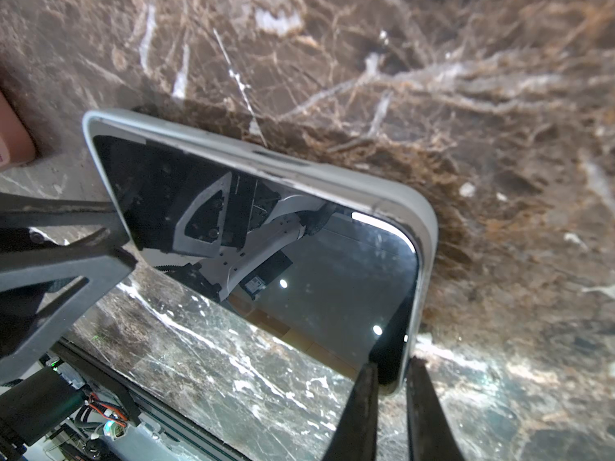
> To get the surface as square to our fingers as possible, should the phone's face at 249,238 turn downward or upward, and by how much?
0°
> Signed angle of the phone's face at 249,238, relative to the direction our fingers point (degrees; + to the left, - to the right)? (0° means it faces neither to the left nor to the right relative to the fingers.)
23
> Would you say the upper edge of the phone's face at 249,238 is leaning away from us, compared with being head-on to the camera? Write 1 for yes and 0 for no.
0
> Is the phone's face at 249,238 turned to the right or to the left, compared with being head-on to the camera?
left
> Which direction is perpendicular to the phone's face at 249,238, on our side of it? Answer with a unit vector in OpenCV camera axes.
(-0.60, 0.45, -0.66)
